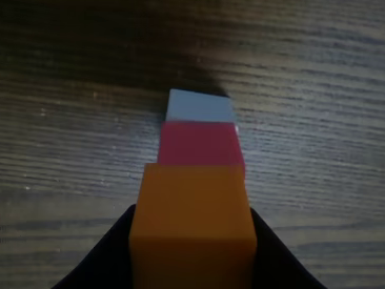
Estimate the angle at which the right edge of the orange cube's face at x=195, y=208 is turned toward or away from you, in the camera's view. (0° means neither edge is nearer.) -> away from me by 4 degrees
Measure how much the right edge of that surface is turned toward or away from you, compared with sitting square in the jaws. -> away from me by 3 degrees
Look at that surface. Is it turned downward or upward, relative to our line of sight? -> upward
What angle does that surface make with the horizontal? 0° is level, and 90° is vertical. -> 82 degrees
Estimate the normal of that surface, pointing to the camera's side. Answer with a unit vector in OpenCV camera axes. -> (0.04, -0.78, -0.62)
